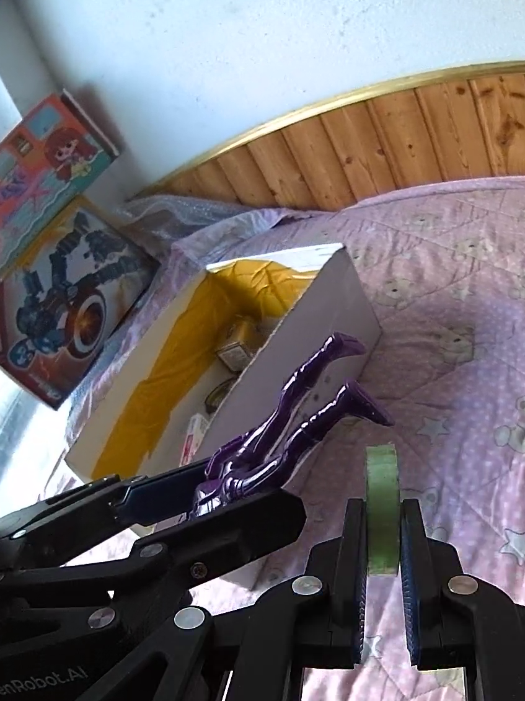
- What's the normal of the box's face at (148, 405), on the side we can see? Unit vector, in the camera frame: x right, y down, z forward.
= [0.69, 0.01, -0.73]
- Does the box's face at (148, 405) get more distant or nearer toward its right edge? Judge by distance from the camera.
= More distant.
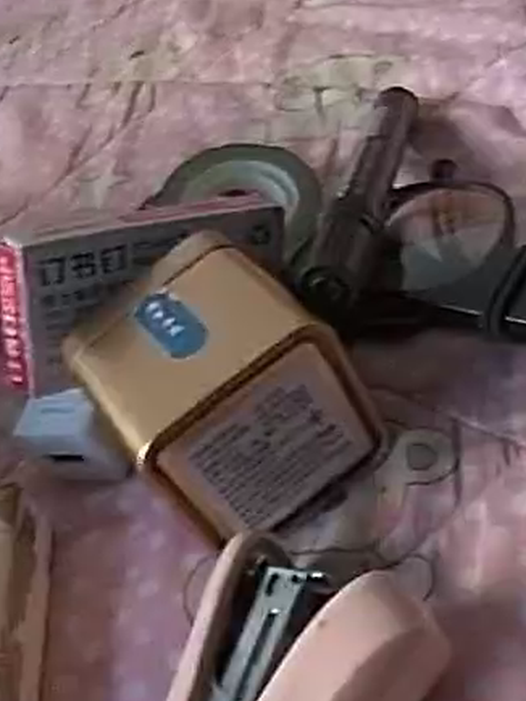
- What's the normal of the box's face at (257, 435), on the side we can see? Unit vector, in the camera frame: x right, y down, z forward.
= [0.42, 0.46, -0.78]
